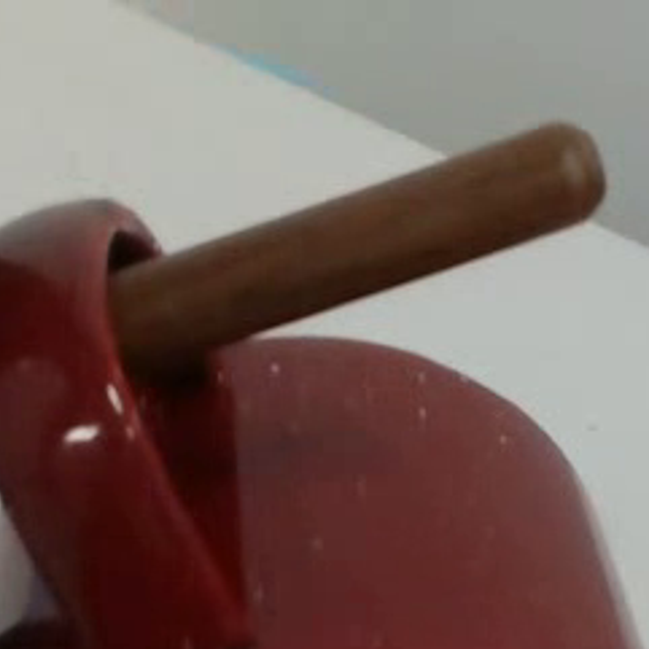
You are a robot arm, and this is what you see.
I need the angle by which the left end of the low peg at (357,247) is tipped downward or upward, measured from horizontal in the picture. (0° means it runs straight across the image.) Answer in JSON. {"direction": "down", "degrees": 20}
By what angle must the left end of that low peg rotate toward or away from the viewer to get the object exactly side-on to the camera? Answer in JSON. {"turn": "toward", "degrees": 9}
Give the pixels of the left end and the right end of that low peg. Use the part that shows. (114,336) and (599,155)
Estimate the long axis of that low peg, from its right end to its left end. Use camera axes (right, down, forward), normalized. [-0.92, 0.34, 0.19]
